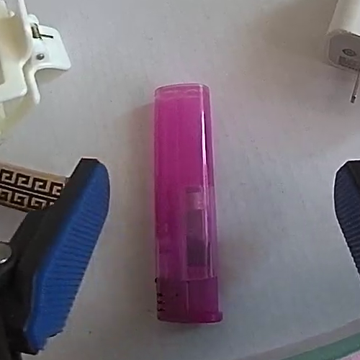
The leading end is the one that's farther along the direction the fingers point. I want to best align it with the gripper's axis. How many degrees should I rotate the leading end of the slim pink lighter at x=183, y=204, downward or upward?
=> Turn it down by 47°
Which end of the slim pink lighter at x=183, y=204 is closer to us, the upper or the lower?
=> Lower
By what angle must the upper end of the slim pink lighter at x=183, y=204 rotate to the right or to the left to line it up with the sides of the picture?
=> Turn it right by 1°
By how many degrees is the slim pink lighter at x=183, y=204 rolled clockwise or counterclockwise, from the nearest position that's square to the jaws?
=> CCW by 3°
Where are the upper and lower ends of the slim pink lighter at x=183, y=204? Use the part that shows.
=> x=182, y=83 and x=186, y=322
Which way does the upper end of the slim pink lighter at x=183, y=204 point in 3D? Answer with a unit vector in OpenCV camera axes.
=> (-0.01, -0.98, 0.20)
